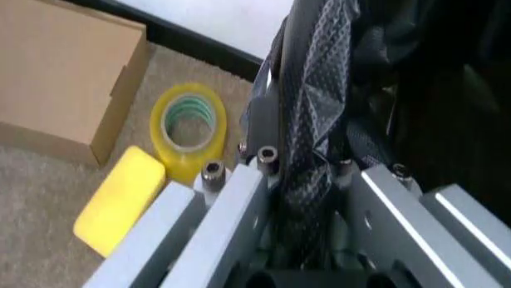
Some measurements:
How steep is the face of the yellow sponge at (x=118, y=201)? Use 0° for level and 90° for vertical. 90°.
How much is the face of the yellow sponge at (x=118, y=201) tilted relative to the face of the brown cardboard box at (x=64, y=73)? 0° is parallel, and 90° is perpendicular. 4°.
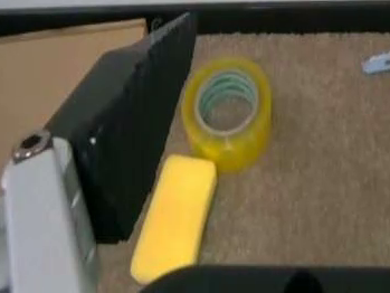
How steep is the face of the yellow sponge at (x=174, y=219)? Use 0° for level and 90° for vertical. 89°.
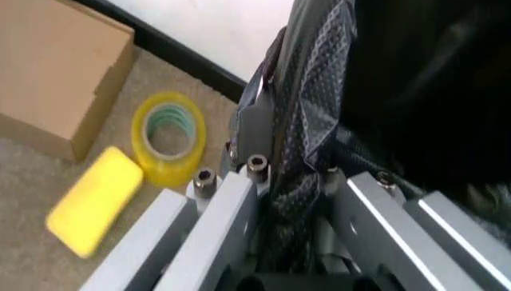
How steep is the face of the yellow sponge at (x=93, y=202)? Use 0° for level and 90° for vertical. 89°.
